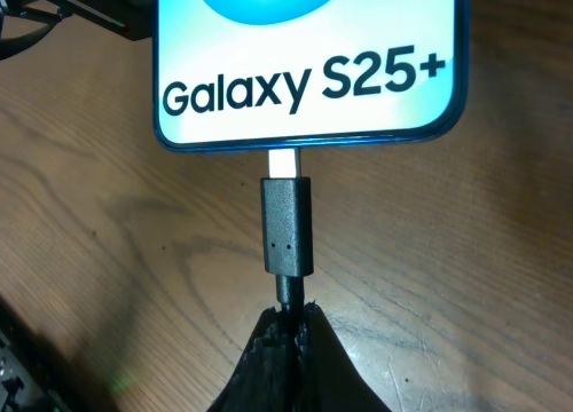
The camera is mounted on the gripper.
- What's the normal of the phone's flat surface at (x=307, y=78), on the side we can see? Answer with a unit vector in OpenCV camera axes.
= [-0.41, 0.03, -0.91]
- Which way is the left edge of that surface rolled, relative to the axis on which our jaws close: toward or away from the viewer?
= Away
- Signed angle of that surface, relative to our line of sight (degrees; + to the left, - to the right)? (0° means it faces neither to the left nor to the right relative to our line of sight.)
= 22
